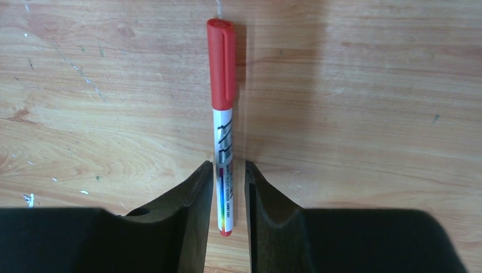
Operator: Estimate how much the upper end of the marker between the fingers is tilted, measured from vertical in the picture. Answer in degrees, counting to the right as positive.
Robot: -1
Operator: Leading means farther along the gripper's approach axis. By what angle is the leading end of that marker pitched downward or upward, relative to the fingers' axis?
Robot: up by 69 degrees
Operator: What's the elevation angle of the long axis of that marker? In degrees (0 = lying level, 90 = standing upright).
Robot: 1 degree
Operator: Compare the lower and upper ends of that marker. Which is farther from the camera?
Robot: lower
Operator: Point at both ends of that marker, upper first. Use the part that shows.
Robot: (221, 19) and (224, 236)
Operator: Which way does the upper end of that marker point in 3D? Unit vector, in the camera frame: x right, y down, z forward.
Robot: (0.02, -0.87, -0.49)
